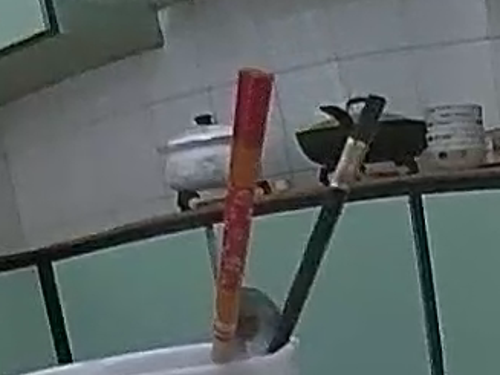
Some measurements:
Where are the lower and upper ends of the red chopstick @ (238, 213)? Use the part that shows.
(220, 360) and (258, 68)

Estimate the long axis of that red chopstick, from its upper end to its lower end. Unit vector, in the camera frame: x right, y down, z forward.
[-0.12, 0.93, 0.36]

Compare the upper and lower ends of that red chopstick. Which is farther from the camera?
The lower end

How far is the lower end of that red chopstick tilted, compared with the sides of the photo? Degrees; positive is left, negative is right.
7

